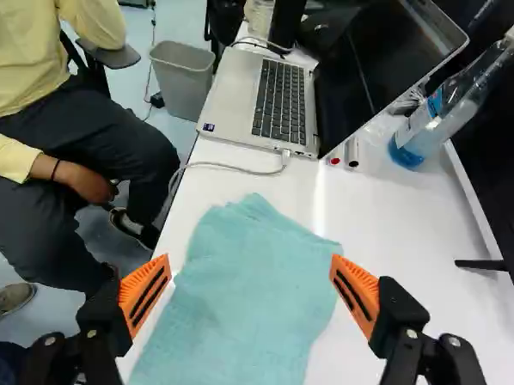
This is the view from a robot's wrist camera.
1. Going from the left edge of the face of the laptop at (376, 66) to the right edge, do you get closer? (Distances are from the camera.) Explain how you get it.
Normal (right, down, forward): (-0.86, -0.36, -0.37)
Result: Yes
